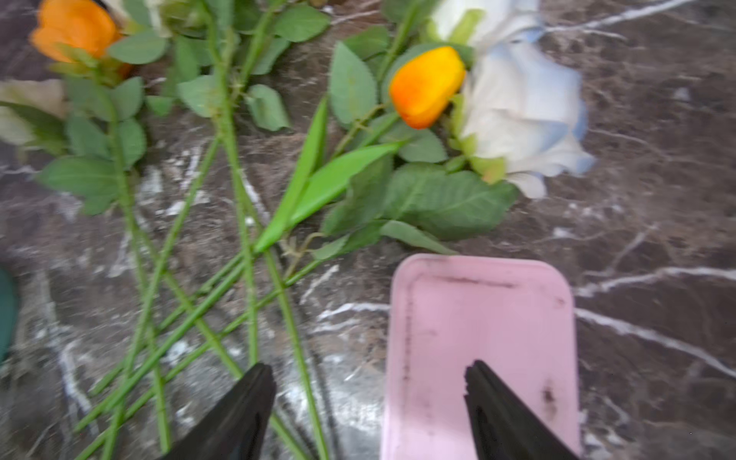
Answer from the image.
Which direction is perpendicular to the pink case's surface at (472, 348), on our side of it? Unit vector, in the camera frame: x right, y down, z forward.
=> x=-0.22, y=-0.20, z=-0.95
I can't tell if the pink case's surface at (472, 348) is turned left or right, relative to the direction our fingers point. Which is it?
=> left
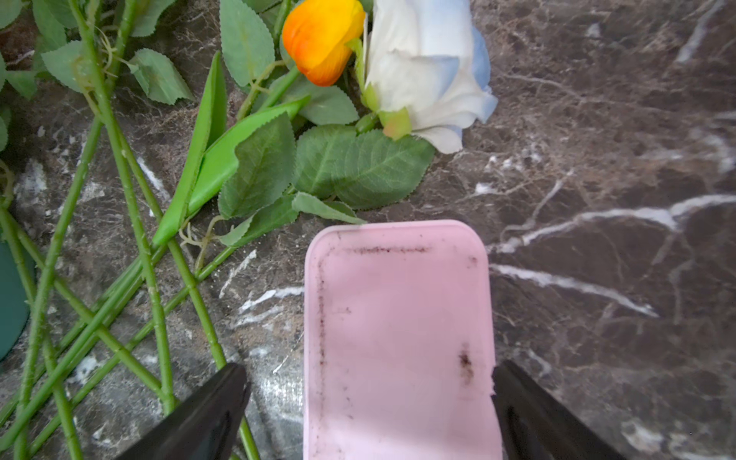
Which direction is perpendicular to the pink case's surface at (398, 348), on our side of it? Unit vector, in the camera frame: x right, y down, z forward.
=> x=-0.15, y=-0.10, z=-0.98
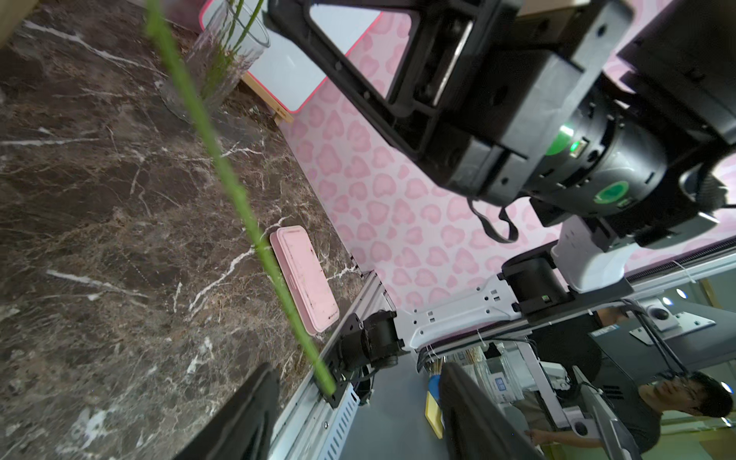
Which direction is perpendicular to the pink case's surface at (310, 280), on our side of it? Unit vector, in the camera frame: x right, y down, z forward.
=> x=0.81, y=-0.43, z=-0.40
